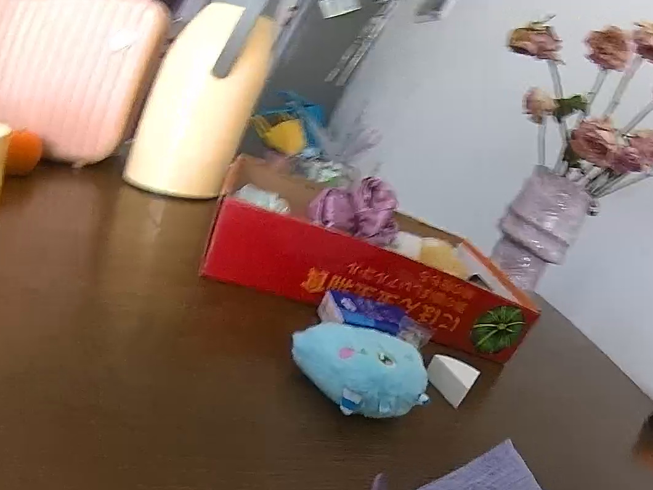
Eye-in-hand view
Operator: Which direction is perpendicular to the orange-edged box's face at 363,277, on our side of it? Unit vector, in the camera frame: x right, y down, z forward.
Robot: (0.10, 0.37, -0.92)
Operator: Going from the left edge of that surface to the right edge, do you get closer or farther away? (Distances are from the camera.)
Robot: farther away
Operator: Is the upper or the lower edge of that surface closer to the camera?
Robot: the upper edge
